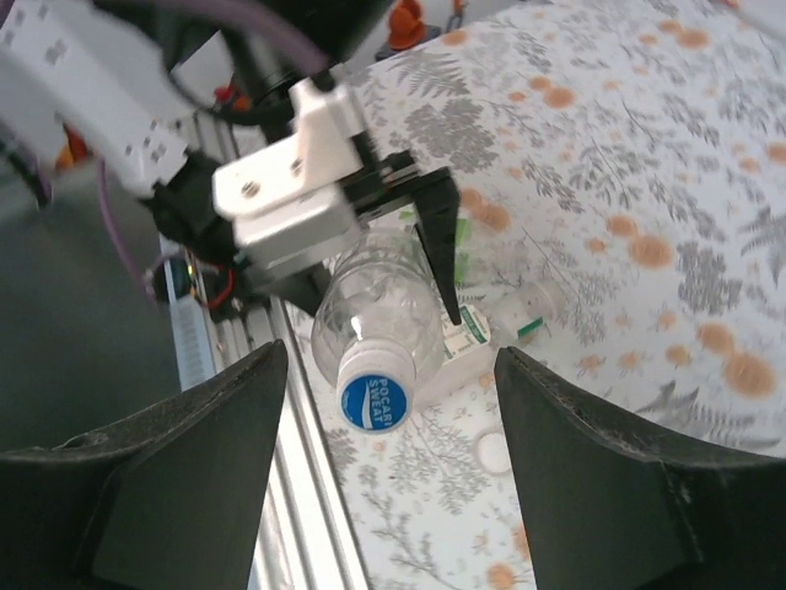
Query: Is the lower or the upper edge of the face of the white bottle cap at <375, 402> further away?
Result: Lower
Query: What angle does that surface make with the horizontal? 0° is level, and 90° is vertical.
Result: 48°
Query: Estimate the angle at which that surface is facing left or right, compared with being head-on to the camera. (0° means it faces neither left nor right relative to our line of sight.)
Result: 3° left
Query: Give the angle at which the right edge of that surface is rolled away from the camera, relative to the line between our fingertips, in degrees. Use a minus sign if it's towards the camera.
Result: 0
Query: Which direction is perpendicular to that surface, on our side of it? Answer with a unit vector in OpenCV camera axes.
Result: [-0.01, 0.29, -0.96]
